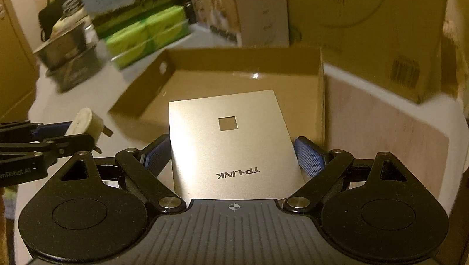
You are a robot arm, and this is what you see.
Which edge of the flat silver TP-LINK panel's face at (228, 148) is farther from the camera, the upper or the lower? the upper edge
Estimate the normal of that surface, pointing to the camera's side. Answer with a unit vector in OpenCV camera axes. [0.03, -0.47, -0.88]
